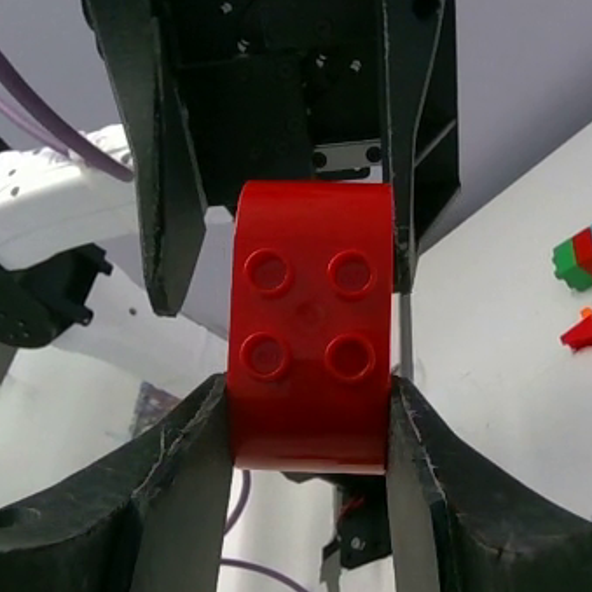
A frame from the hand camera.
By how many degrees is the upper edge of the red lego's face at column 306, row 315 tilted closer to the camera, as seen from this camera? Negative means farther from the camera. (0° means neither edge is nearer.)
-8
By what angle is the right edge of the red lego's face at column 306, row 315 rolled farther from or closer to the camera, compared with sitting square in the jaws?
0 degrees.
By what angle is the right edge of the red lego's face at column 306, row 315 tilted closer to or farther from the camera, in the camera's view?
Closer by 4 degrees.
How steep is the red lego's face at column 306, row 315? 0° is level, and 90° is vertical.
60 degrees.
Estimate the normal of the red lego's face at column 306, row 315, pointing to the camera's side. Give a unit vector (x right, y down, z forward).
[-0.08, -0.17, -0.98]
